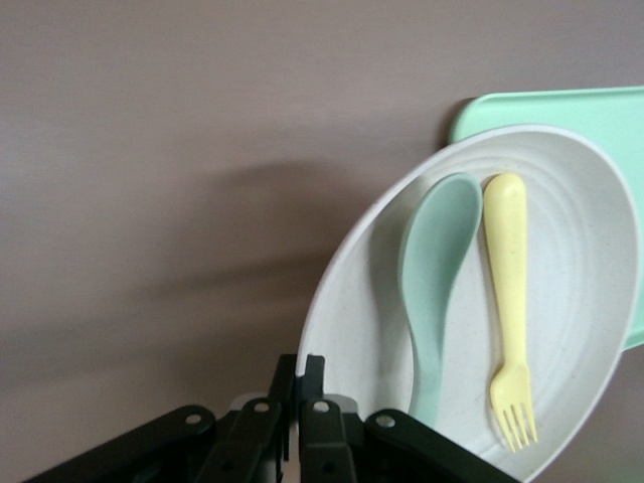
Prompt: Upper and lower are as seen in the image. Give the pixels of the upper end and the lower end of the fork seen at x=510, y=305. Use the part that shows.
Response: x=504, y=173 and x=517, y=451

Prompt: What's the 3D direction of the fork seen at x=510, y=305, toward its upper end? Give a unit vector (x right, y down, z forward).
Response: (-0.20, -0.93, -0.31)

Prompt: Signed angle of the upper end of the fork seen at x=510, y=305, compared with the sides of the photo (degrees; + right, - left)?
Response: -3

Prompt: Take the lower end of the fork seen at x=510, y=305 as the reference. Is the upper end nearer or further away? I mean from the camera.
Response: Nearer

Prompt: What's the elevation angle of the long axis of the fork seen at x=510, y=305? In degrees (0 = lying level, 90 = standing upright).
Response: 2°

